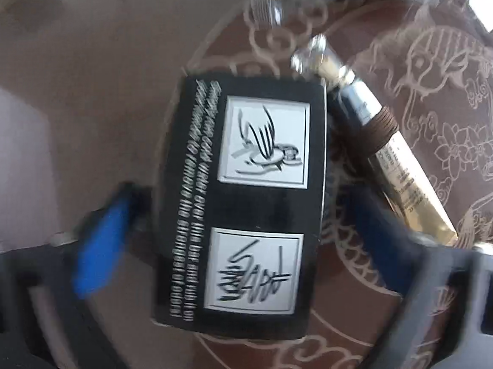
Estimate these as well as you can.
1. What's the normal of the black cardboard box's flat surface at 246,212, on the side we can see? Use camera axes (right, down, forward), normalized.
x=-0.01, y=-0.05, z=-1.00
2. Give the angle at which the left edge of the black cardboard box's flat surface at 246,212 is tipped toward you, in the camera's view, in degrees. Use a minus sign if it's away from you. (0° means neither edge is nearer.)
-1
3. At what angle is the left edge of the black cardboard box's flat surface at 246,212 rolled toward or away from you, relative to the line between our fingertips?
3 degrees away
